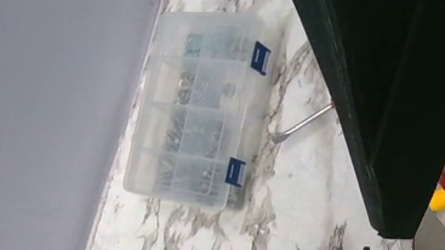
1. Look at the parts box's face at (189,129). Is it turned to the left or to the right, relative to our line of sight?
left
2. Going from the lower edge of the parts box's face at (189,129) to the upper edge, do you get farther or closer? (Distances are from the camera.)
farther
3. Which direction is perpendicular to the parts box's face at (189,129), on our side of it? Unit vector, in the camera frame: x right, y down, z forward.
(-0.68, -0.32, -0.66)
